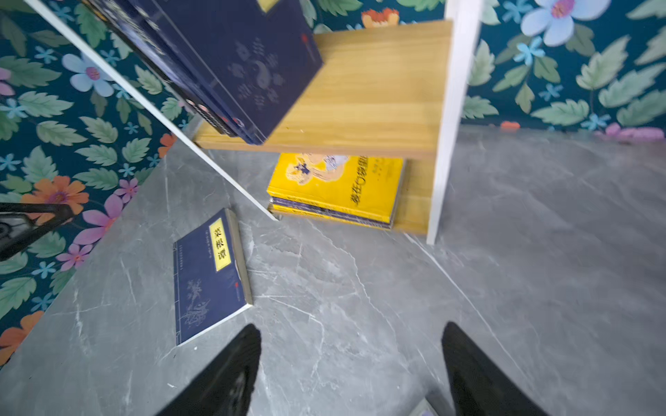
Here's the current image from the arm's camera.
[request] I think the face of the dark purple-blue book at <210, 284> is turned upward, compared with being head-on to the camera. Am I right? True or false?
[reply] true
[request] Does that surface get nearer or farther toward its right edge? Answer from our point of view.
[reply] nearer
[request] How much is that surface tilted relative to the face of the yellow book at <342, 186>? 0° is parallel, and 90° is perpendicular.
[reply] 3°
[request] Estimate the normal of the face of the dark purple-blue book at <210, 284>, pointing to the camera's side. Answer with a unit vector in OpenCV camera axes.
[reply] (-0.31, -0.41, -0.86)
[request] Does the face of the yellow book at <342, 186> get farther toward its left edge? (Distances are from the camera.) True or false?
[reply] true
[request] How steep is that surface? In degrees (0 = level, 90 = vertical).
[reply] 5°
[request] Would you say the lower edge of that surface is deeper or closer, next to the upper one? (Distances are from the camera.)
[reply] closer
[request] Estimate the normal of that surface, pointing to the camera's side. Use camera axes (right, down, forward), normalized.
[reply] (-0.27, -0.39, -0.88)
